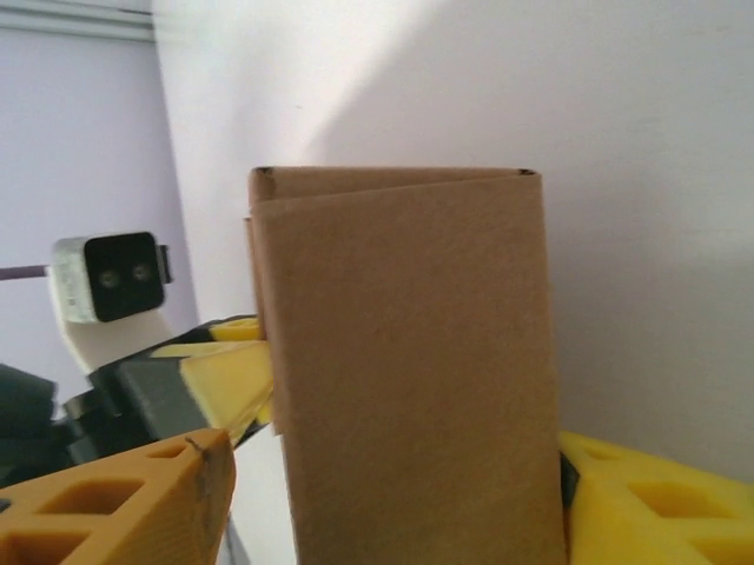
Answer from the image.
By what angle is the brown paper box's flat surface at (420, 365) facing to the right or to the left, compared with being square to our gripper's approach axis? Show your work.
Normal (right, down, forward): x=0.21, y=0.07, z=-0.98
Fingers: x=0.01, y=-0.44, z=0.90
Result: 14° right.
